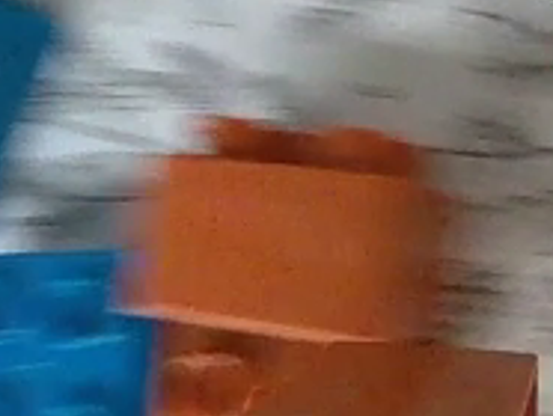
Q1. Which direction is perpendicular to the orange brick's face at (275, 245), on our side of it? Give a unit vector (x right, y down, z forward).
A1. [-0.38, -0.05, -0.92]

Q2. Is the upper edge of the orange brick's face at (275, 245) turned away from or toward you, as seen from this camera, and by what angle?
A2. 2° away from me

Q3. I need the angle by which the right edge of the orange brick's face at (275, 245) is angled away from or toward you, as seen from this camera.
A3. 23° toward me

